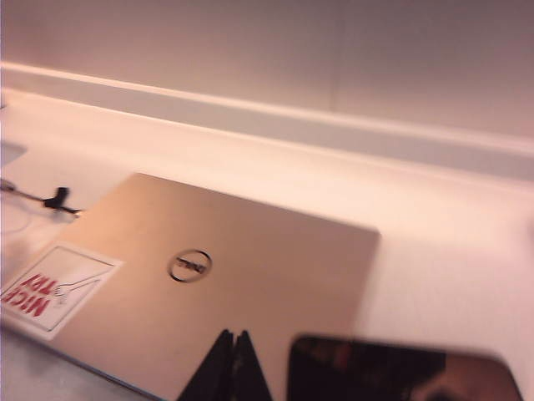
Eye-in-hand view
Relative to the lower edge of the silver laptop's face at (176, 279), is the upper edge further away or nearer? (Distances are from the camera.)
further away
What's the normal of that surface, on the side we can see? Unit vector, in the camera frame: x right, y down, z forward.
x=-0.06, y=-0.78, z=-0.63
